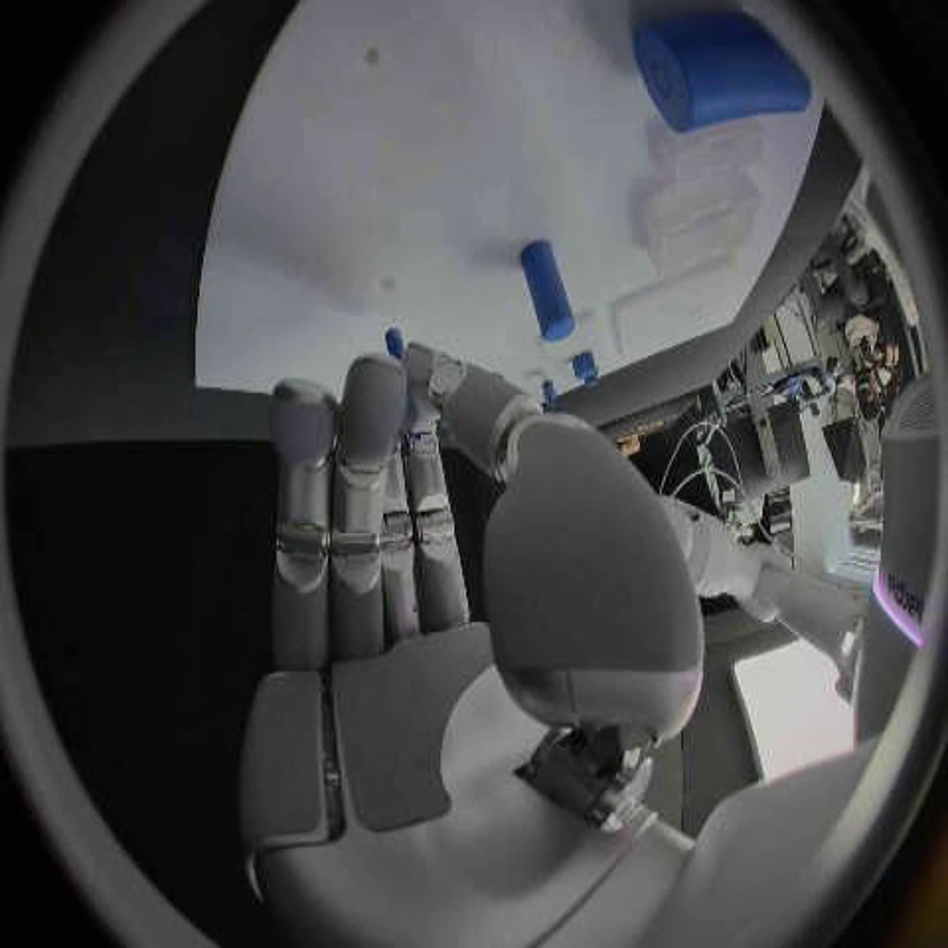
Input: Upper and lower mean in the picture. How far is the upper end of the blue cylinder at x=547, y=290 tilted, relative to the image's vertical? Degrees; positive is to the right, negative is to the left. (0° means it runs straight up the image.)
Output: -17
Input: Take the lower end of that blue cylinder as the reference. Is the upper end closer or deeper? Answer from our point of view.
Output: Deeper
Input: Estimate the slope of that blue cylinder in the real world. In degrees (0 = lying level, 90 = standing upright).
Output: 88°
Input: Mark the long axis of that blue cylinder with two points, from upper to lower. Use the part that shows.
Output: x=532, y=242 and x=561, y=338
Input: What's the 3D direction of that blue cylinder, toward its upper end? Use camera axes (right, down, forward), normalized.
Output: (-0.19, -0.97, 0.12)
